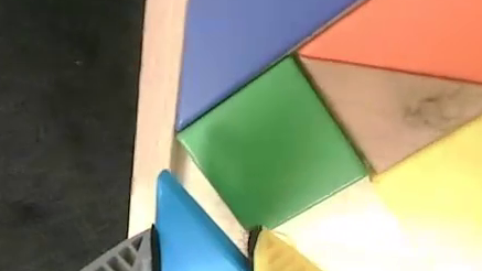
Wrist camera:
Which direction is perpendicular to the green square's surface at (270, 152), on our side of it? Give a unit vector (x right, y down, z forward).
[-0.13, 0.26, -0.96]
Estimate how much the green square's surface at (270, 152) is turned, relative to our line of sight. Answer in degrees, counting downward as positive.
17
